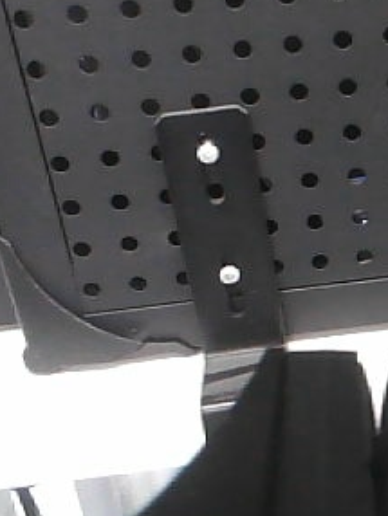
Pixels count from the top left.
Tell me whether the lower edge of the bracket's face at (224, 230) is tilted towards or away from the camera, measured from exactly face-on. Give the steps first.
Normal (right, down, forward): (-0.06, 0.47, -0.88)
Result: away
